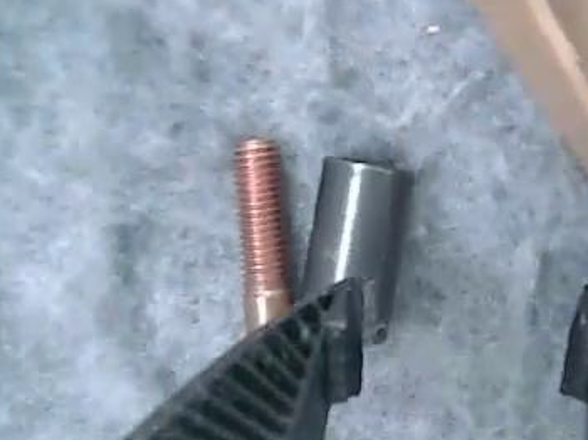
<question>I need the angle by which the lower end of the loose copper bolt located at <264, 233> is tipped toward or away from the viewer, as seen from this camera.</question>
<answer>Away from the viewer by 5°.</answer>
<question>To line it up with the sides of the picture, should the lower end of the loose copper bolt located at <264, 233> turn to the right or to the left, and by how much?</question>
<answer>Turn it to the left by 5°.</answer>
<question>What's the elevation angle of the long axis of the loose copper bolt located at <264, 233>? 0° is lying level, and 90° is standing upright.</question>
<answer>1°.</answer>
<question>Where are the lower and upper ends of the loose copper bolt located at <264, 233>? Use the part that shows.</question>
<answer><272, 329> and <255, 138></answer>
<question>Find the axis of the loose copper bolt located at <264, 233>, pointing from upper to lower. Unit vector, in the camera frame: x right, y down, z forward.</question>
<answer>[0.09, 0.99, 0.07]</answer>
